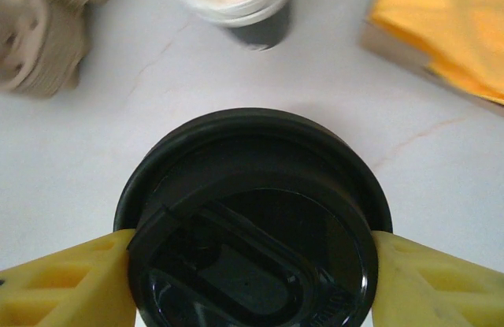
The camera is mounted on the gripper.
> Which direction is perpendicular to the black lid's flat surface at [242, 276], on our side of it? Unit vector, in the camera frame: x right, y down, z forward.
(0.04, 0.34, -0.94)
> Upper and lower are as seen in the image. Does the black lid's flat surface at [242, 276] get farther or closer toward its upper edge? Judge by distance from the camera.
closer
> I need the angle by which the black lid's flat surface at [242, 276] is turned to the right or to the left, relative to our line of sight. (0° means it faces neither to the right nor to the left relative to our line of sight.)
right by 1 degree
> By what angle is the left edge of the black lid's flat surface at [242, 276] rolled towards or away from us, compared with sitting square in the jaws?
towards by 3 degrees
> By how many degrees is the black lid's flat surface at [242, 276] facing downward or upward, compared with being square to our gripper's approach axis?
up by 11 degrees
